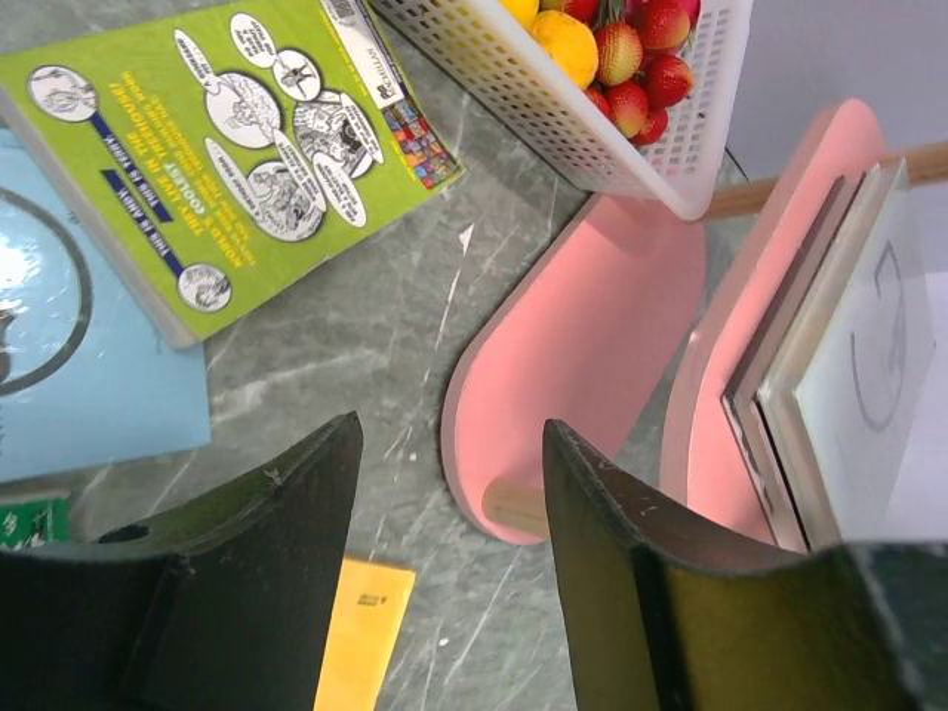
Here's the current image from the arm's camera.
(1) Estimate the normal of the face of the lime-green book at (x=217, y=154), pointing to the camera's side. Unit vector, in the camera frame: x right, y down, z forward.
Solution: x=0.66, y=-0.12, z=-0.74
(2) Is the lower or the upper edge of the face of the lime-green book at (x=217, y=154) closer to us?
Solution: The lower edge.
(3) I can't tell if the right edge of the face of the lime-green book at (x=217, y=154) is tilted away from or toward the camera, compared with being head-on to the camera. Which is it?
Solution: Away from the camera.
